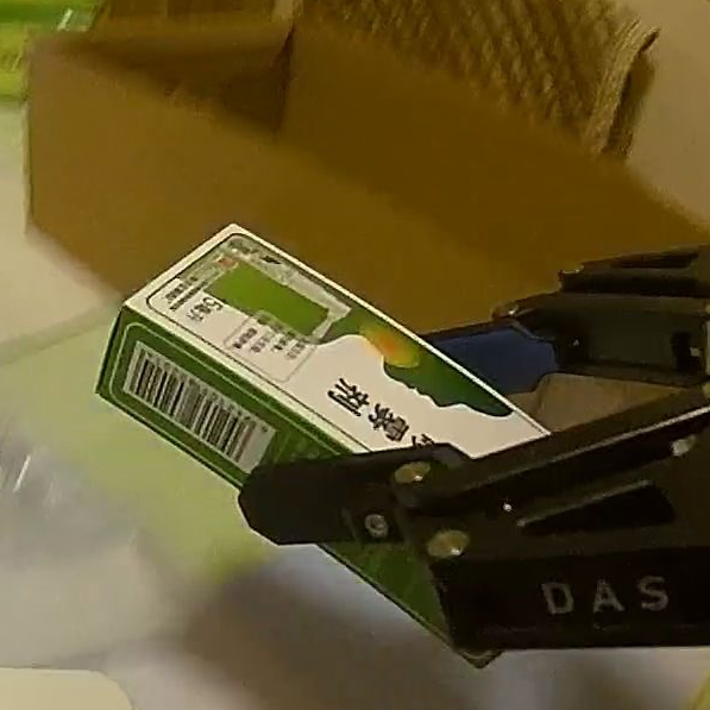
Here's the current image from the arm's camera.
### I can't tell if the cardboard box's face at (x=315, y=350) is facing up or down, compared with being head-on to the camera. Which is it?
Up.

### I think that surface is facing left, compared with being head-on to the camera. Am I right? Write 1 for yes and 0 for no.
0

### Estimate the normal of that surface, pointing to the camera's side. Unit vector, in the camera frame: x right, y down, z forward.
(0.38, -0.70, -0.61)

